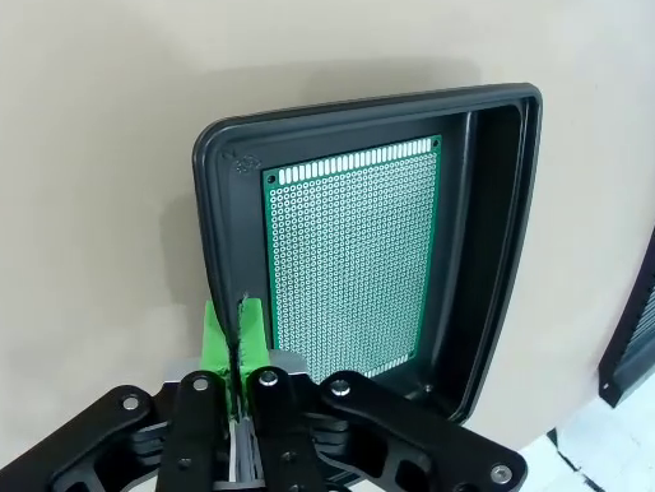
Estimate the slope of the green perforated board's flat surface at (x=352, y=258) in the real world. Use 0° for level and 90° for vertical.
2°
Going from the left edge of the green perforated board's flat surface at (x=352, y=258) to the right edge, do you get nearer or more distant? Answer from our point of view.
more distant
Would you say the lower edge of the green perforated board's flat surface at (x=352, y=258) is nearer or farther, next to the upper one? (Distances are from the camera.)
farther
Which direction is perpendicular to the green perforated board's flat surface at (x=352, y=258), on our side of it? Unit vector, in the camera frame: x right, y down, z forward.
(0.46, 0.44, -0.77)
